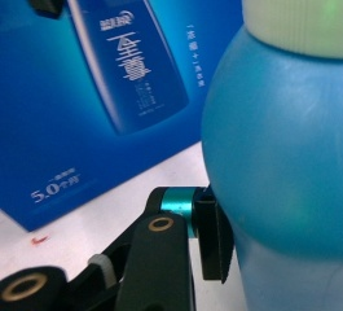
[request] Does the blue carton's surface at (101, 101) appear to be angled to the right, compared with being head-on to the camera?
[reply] Yes
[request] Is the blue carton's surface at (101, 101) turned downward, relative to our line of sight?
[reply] Yes
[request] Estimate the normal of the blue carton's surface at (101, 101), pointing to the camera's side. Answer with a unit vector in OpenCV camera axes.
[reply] [0.42, 0.51, -0.75]
